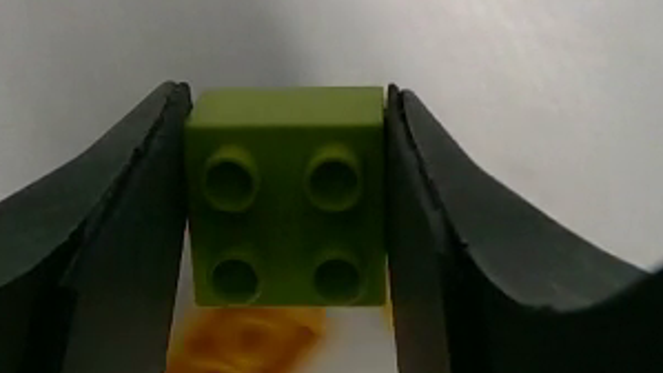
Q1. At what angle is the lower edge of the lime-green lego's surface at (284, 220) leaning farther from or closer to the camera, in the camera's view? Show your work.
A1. Normal (right, down, forward): (0.00, 0.43, -0.90)
Result: Farther from the camera by 28 degrees

